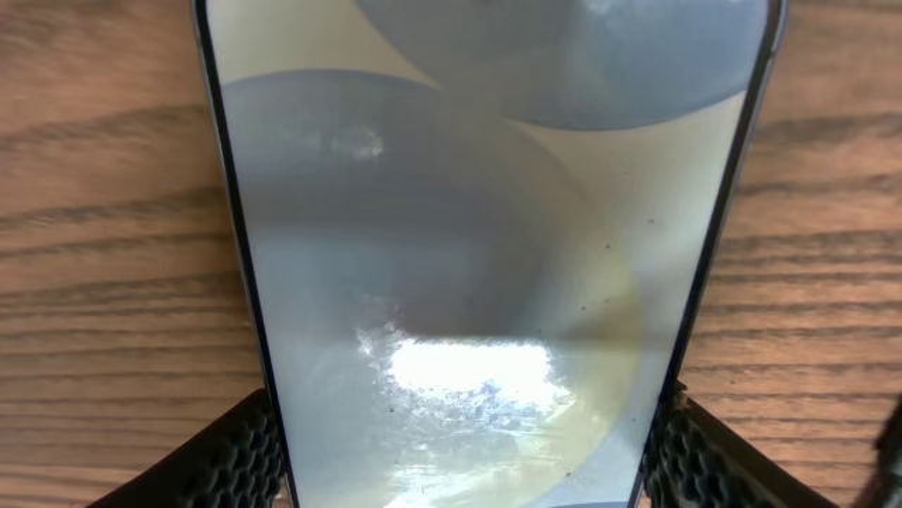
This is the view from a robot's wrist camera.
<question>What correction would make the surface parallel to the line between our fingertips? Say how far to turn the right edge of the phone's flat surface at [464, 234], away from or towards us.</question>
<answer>Turn it 1 deg away from us.</answer>
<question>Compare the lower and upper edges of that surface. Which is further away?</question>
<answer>Lower.</answer>
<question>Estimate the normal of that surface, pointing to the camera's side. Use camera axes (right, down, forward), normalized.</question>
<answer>(-0.02, 0.42, -0.91)</answer>
